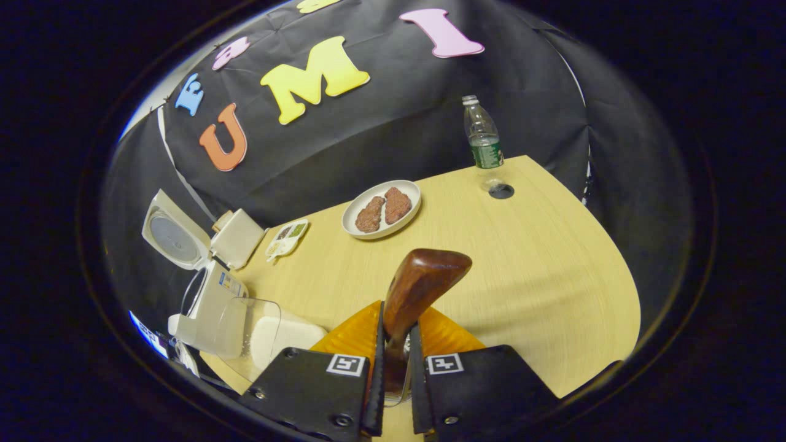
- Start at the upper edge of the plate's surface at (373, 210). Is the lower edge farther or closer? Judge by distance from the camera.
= Closer
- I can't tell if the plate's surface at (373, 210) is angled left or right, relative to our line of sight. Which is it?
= Left
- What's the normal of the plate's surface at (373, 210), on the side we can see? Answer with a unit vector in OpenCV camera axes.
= x=-0.42, y=-0.67, z=-0.61
